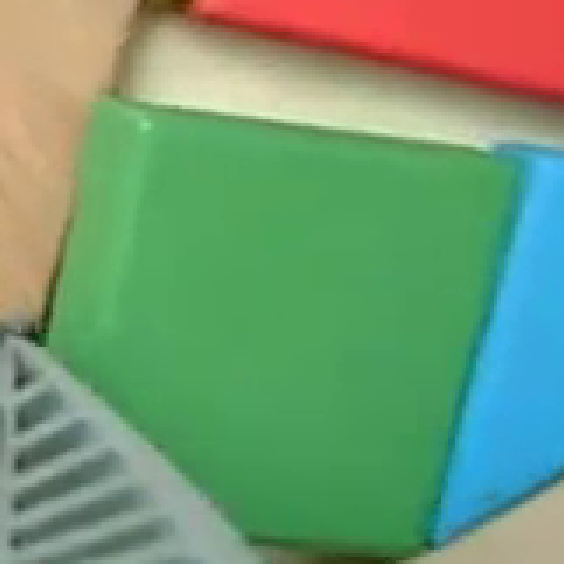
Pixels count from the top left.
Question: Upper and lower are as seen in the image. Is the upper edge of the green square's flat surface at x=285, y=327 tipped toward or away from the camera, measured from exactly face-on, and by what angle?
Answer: 17° toward the camera

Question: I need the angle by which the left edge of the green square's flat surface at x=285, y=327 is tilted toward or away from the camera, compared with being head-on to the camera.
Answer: 27° toward the camera

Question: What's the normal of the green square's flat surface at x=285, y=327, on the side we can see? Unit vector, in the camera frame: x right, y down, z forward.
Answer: [0.44, 0.23, -0.87]

